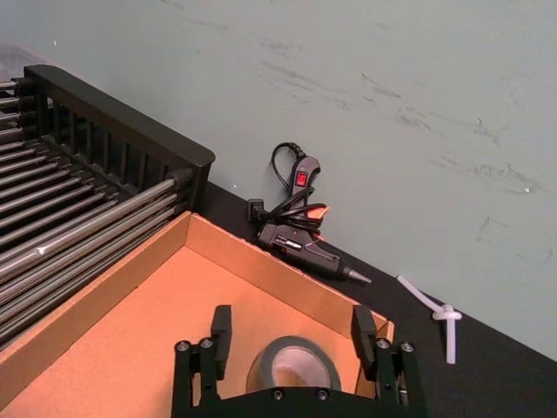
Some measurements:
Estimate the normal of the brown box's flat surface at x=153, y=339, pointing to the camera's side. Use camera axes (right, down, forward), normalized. (0.31, -0.78, -0.54)
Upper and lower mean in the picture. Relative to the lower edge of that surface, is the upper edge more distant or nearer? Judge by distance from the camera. More distant.
